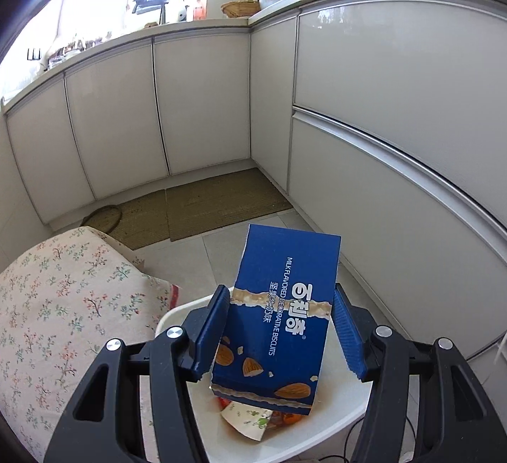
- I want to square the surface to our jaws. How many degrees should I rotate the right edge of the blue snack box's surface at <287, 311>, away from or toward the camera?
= turn it 4 deg away from the camera
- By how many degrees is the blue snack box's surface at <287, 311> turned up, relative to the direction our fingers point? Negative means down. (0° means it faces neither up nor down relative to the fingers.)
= 39
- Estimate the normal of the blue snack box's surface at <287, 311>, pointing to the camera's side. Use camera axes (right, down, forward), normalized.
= (-0.17, -0.43, -0.89)
